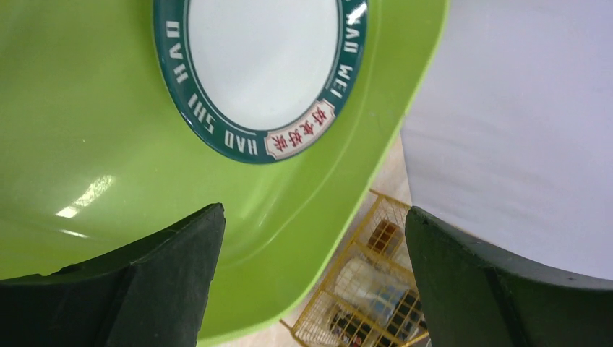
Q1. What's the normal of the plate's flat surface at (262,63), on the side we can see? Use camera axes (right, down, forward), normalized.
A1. x=0.72, y=0.35, z=-0.60

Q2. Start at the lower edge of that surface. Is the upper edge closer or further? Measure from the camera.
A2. Closer

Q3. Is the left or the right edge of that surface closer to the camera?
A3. The left edge

